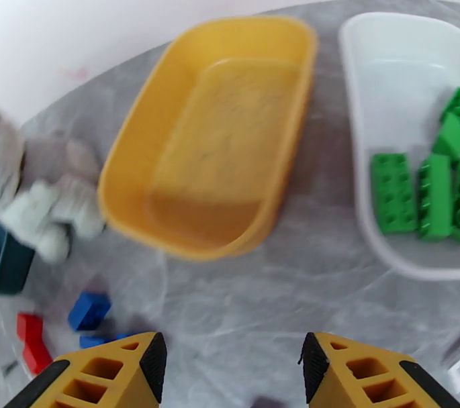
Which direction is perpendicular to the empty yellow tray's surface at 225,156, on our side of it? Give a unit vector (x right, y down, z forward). [-0.33, -0.30, -0.89]
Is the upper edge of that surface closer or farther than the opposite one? farther
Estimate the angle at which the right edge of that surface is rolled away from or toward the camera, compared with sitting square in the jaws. toward by 19°
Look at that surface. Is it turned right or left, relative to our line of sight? left
